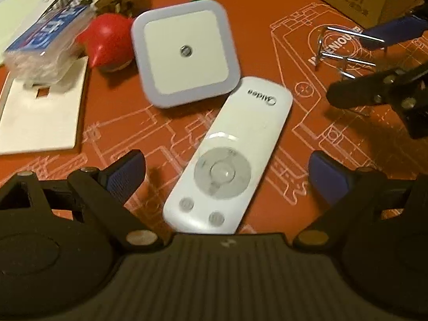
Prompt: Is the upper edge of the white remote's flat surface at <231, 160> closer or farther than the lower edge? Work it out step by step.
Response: Normal (right, down, forward): [-0.02, -0.41, -0.91]
Result: Farther

